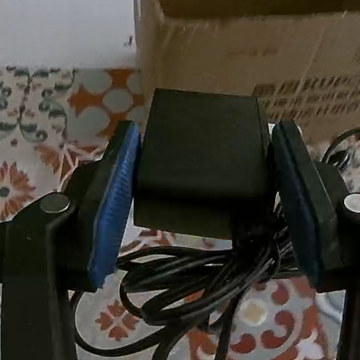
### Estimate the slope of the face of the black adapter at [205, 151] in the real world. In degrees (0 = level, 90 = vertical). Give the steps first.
Normal (right, down, forward): (0.00, -0.47, -0.88)
Up: (0.04, -0.48, -0.88)
Result: 2°

